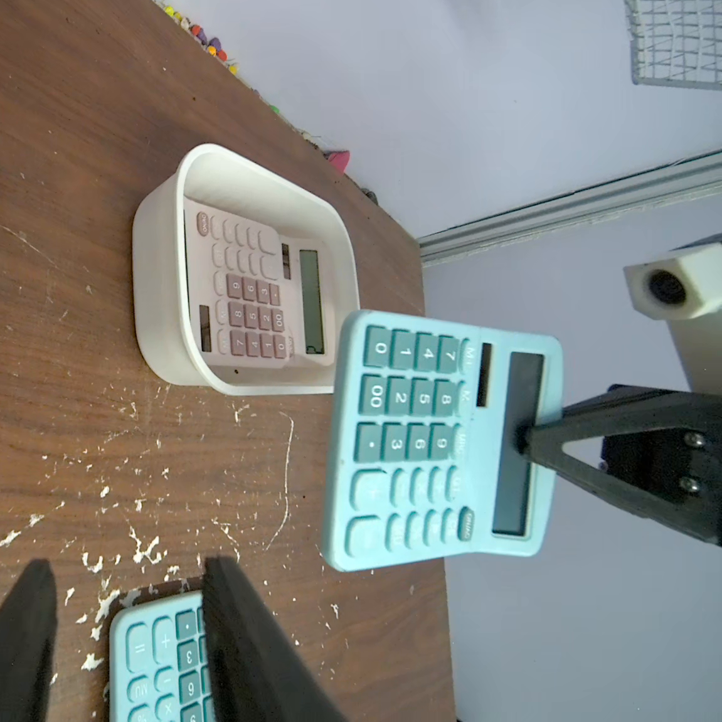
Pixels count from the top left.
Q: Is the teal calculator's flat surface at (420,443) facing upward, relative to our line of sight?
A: no
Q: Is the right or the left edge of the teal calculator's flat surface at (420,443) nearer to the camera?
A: left
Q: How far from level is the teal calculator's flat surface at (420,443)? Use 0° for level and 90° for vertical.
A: 21 deg
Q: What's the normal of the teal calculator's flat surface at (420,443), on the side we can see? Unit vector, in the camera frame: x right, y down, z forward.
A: (0.76, 0.11, -0.64)
